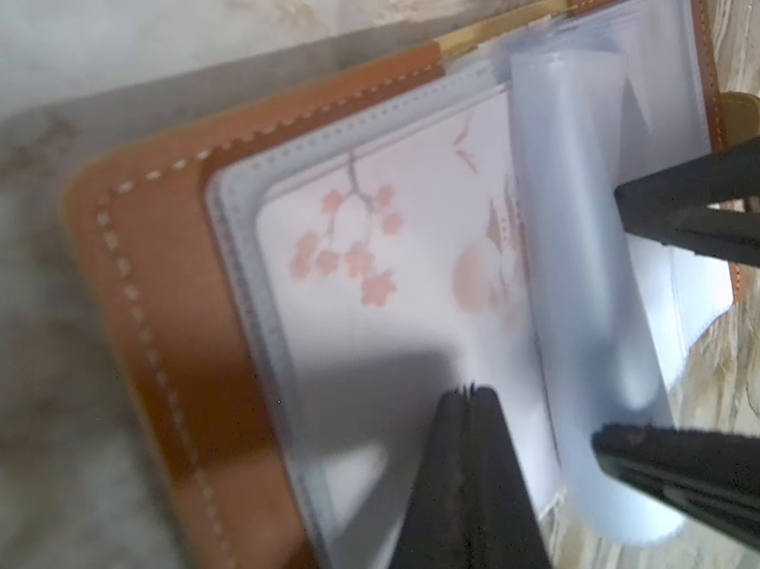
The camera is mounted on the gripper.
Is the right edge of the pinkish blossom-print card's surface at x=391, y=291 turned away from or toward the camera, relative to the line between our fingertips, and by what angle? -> 41 degrees away
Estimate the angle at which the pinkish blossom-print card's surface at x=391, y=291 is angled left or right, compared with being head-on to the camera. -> 35 degrees right
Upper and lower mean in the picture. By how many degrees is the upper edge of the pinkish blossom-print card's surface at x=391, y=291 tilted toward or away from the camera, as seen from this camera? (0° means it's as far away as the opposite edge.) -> 16 degrees toward
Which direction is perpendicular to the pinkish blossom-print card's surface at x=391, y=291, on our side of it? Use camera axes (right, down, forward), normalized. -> (0.54, 0.23, -0.81)
